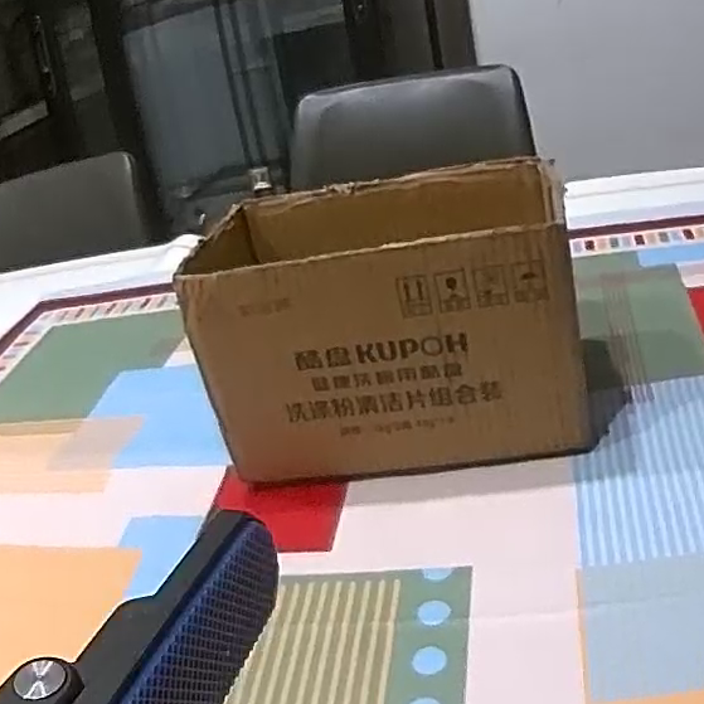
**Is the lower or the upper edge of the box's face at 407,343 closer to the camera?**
Upper

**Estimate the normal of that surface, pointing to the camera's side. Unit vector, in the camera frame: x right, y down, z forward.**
[-0.17, 0.50, -0.85]

